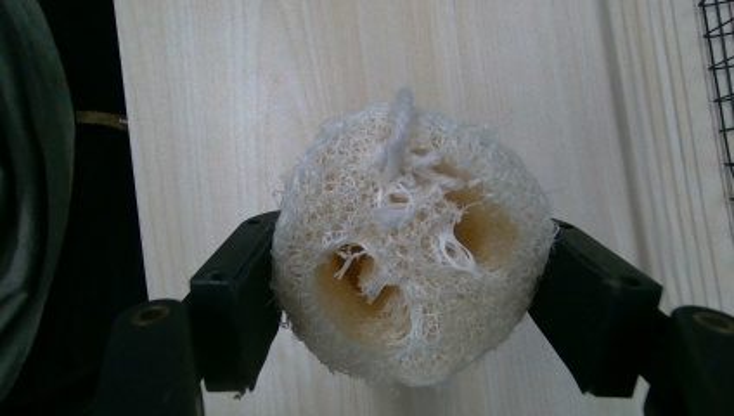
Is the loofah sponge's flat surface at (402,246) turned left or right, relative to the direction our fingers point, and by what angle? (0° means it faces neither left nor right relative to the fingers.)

1 degree right.

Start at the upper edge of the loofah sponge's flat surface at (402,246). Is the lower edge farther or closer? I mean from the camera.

Farther.

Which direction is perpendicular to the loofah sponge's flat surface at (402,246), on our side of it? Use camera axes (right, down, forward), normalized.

x=0.02, y=0.16, z=-0.99

